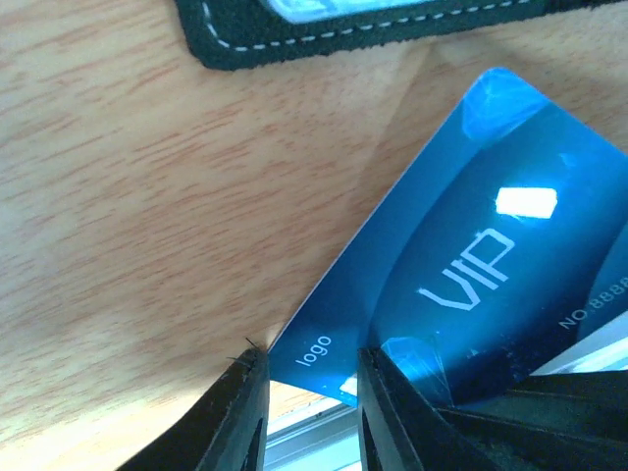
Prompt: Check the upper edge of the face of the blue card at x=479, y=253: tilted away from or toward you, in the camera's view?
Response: toward

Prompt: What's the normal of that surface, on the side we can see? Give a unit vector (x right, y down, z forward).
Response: x=0.02, y=0.42, z=-0.91

